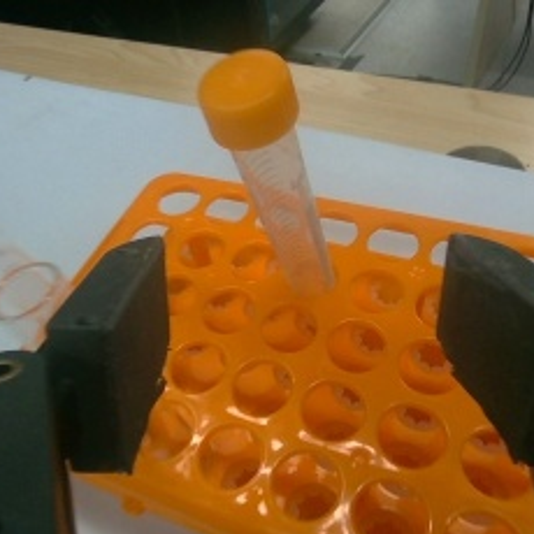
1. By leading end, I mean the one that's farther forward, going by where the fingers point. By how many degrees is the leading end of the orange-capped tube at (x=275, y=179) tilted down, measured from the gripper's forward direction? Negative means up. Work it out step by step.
Ends: lower (x=316, y=294); upper (x=232, y=54)
Axis, upper to lower (right, down, forward): x=0.24, y=0.50, z=0.83
Fingers: x=0.00, y=-0.29, z=0.96
Result: 48
